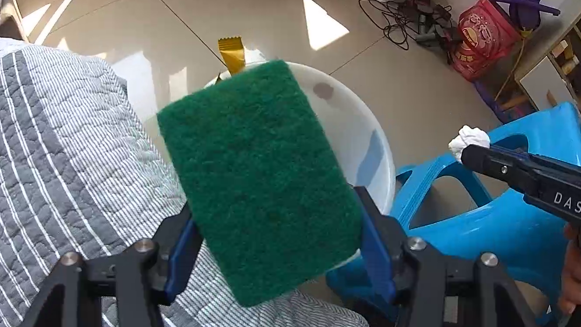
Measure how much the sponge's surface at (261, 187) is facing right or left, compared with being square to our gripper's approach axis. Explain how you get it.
Normal (right, down, forward): [0.11, -0.08, -0.99]
Fingers: [-0.05, -0.40, 0.91]
Result: 3° right
